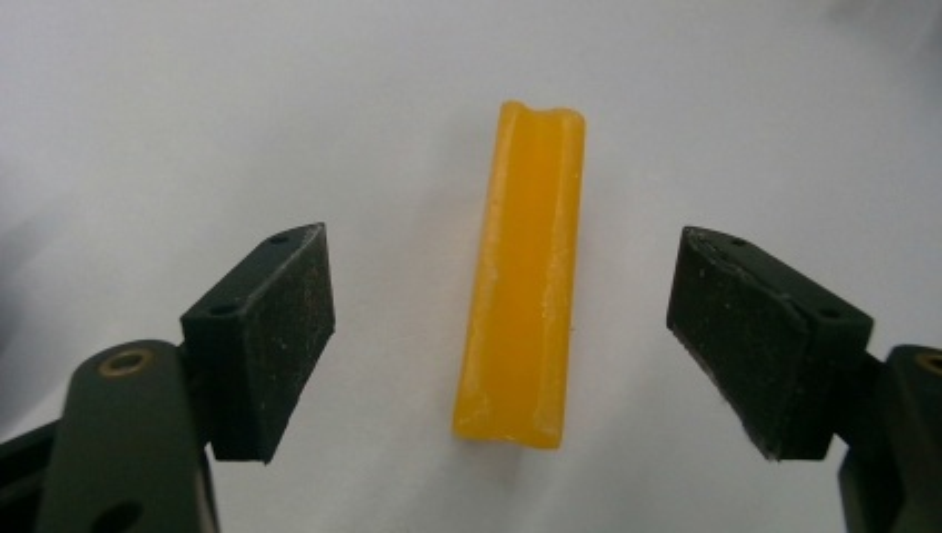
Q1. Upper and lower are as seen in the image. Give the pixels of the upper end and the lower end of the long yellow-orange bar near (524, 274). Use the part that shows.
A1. (538, 104) and (510, 444)

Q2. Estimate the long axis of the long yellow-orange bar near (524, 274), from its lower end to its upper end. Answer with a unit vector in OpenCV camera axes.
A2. [0.11, -0.94, 0.33]

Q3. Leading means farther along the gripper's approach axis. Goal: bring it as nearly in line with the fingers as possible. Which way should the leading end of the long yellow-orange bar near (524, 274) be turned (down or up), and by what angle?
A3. Turn it 53° down.

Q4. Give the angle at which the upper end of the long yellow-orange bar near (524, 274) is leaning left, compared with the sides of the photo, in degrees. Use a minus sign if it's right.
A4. -5

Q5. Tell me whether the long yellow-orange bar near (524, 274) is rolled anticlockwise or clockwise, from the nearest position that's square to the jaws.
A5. Clockwise.

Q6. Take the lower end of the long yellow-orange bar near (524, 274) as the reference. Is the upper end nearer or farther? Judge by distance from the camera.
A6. Farther.

